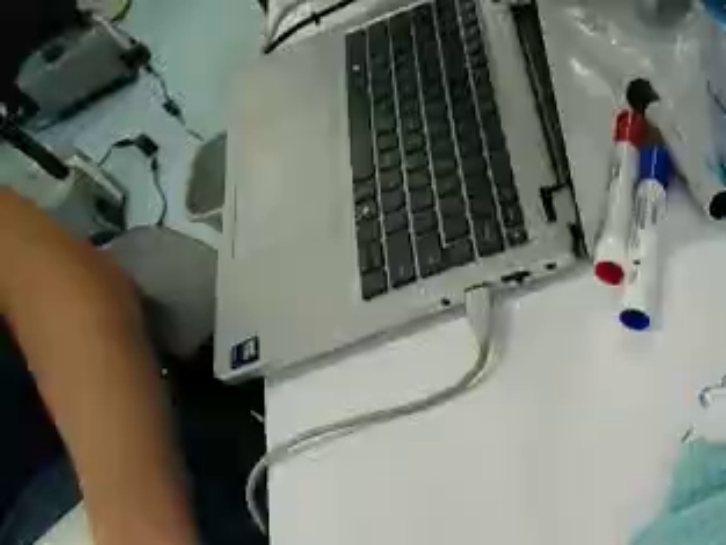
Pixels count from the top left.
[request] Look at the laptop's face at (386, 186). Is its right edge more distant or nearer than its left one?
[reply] nearer
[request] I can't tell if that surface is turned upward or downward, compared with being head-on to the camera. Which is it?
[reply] up
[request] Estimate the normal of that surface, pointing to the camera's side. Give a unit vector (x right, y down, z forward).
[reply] [-0.56, -0.63, -0.53]
